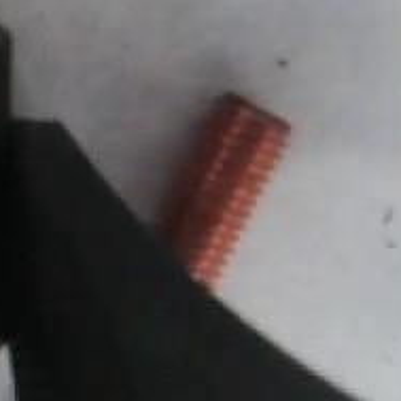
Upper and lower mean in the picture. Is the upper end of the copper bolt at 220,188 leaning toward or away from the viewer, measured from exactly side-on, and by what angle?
5 degrees toward
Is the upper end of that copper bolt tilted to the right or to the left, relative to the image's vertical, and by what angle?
27 degrees right
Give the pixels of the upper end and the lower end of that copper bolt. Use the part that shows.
262,109 and 178,270
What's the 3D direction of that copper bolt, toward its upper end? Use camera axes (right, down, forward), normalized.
(0.48, -0.87, -0.11)
